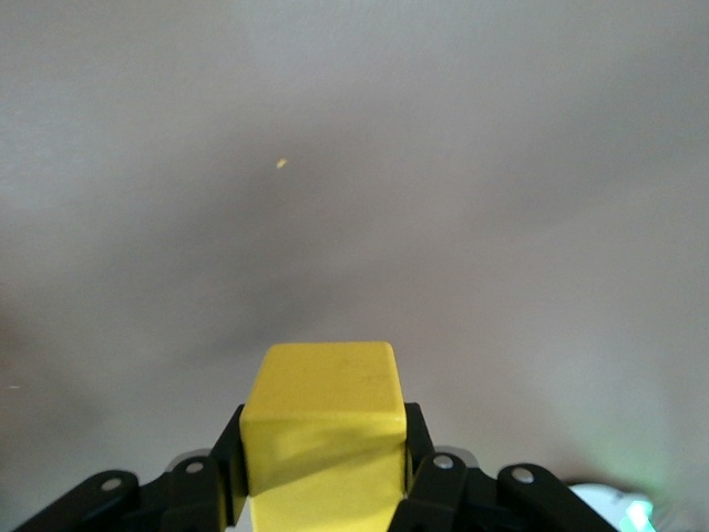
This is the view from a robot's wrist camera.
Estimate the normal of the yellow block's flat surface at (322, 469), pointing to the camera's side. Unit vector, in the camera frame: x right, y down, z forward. [-0.03, 0.25, -0.97]
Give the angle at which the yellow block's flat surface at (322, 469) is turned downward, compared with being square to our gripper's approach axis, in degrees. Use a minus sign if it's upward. 8
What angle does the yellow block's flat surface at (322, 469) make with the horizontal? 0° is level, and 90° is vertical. 13 degrees
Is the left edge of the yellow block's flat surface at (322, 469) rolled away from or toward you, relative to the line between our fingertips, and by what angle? 2 degrees away
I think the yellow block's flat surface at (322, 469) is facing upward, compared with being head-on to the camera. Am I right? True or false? False
